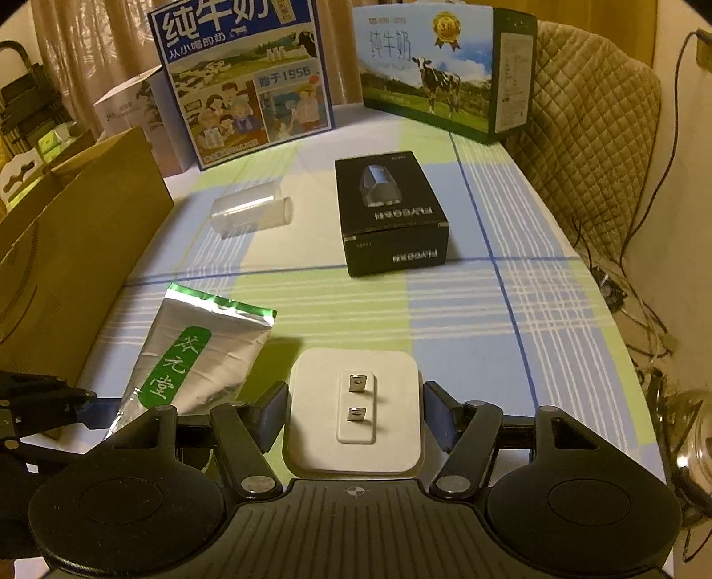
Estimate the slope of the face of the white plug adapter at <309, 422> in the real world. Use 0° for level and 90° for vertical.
8 deg
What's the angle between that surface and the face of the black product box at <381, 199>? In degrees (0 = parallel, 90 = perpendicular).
9 deg
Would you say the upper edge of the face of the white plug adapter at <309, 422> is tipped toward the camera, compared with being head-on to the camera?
No
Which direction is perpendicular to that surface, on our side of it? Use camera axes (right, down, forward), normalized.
[0.03, -0.65, -0.76]
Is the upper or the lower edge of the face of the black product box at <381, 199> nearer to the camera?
Lower
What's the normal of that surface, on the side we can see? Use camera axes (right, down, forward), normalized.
[-0.12, -0.65, -0.75]
